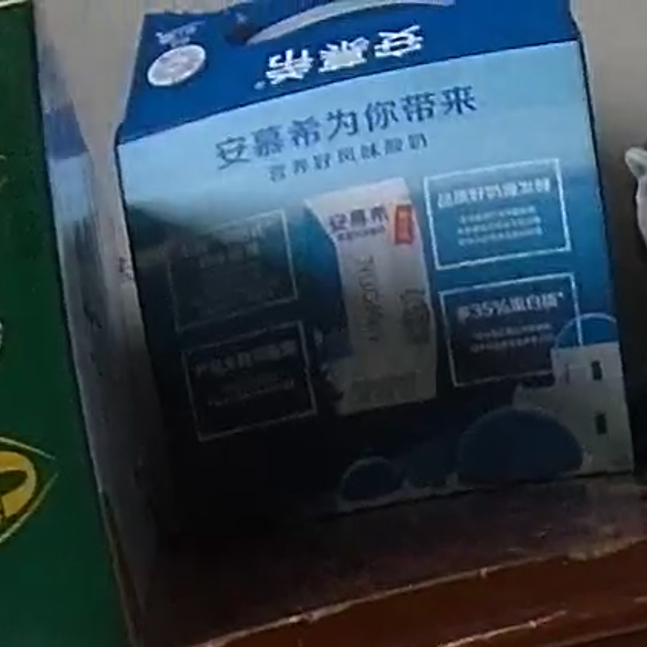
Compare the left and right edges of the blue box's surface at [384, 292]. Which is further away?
Left.

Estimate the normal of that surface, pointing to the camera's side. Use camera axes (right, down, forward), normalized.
(-0.23, -0.03, -0.97)

